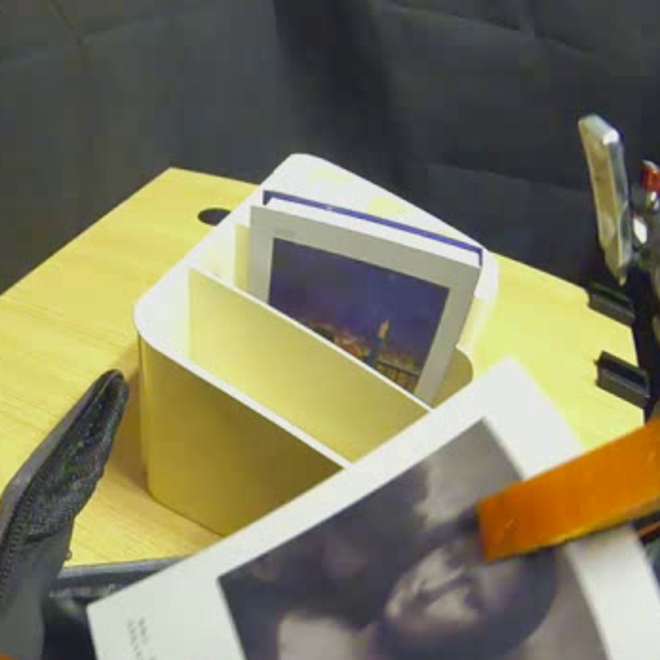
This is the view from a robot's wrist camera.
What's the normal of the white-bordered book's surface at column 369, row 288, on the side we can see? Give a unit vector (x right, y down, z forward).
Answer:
[-0.30, 0.48, -0.83]
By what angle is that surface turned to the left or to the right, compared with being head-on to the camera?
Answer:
left by 15°
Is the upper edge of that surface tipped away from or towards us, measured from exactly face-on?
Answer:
towards
